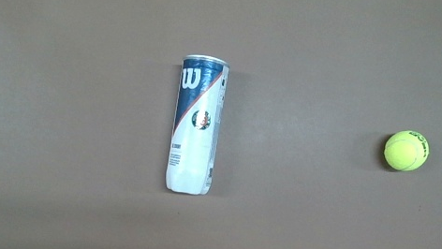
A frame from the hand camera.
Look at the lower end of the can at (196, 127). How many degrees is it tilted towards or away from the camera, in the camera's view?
Towards by 4°
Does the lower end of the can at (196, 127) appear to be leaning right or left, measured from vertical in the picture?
Left
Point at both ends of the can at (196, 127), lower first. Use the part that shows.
(185, 193) and (208, 56)
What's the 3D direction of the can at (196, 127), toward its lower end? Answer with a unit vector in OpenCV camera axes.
x=-0.17, y=0.98, z=-0.08
